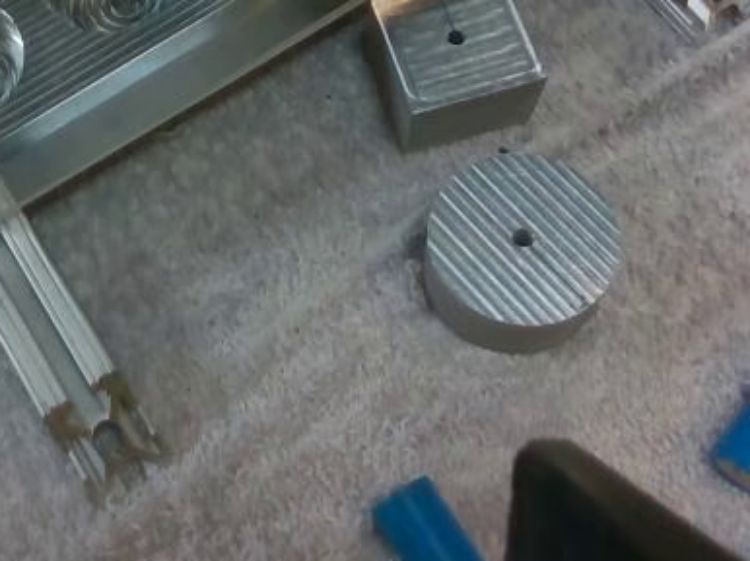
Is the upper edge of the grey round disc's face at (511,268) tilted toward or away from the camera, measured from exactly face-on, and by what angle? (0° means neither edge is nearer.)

17 degrees away from the camera

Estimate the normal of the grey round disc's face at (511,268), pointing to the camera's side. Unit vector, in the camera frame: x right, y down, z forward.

[0.01, -0.28, -0.96]

